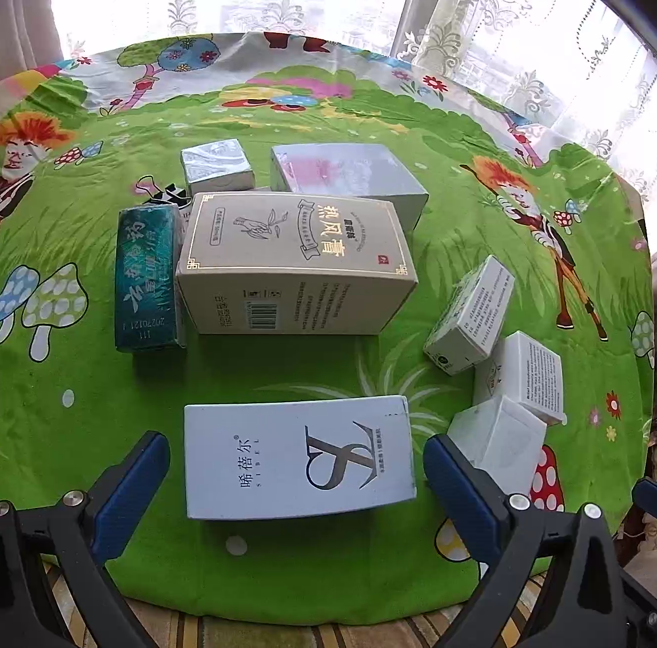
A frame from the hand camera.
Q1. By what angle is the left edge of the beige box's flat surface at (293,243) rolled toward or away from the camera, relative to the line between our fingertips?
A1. toward the camera by 4 deg

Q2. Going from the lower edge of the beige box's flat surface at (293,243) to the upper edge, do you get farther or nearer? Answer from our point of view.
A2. farther

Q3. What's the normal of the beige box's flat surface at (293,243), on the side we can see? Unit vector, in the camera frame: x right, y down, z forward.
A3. [0.19, -0.42, -0.89]

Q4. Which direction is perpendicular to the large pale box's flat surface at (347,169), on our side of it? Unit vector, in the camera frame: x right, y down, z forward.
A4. [0.16, -0.45, -0.88]

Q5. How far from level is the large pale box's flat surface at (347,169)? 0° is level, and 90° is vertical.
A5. 3 deg

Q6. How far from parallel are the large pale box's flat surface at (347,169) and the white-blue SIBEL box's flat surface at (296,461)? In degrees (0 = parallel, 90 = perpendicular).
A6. 2 deg

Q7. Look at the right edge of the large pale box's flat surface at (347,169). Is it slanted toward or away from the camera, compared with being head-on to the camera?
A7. away from the camera

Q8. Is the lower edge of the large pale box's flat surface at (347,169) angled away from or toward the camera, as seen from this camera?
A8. toward the camera

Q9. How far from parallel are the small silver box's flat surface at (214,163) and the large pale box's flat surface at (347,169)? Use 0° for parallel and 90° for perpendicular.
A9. 3 deg

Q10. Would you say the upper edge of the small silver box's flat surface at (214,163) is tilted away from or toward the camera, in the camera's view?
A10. away from the camera

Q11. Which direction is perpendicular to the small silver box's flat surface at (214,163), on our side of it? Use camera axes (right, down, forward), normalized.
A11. [0.20, -0.42, -0.88]

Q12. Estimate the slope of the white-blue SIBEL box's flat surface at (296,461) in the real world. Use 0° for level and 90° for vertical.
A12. 2 deg

